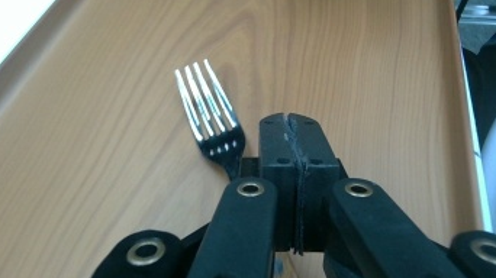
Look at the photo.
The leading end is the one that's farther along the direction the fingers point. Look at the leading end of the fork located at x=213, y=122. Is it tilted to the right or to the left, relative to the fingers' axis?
to the left
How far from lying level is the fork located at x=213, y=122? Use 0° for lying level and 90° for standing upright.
5°
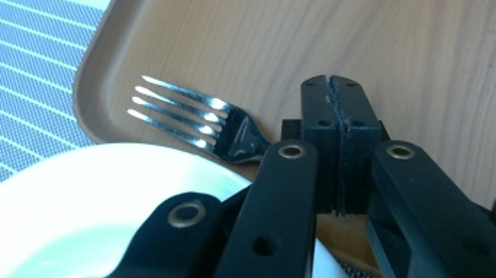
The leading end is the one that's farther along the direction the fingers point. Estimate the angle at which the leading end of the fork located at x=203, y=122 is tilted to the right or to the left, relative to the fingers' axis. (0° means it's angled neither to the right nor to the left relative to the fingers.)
to the left by 64°
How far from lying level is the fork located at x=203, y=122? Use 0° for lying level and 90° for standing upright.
0°
